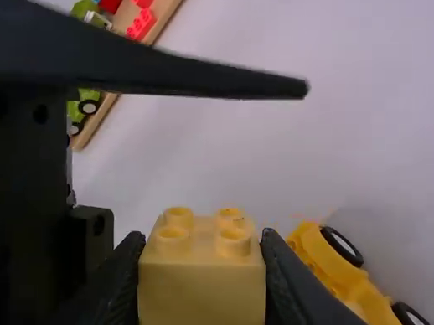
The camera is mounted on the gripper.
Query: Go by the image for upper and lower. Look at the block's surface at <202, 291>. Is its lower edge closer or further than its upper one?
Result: further
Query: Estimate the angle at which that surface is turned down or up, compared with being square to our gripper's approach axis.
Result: up by 19°
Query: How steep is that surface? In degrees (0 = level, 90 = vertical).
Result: 50°
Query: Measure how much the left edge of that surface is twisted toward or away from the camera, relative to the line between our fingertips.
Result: away from the camera by 2°
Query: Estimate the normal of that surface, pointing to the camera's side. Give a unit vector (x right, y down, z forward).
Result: [0.02, 0.22, -0.97]
